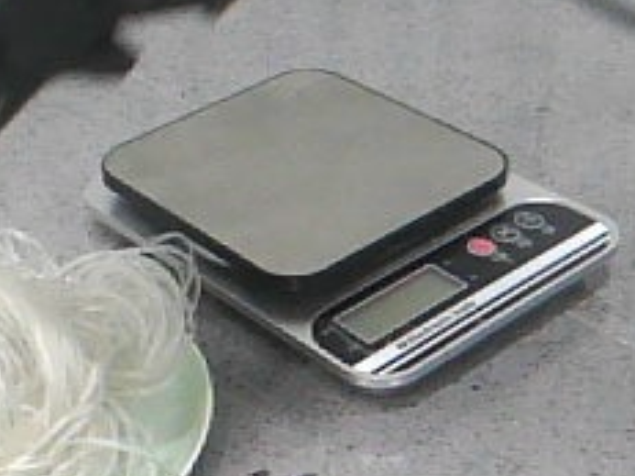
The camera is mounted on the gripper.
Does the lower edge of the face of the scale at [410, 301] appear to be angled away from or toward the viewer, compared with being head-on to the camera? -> toward
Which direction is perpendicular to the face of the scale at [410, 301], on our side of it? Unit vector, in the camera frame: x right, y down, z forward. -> x=0.04, y=-0.79, z=-0.61
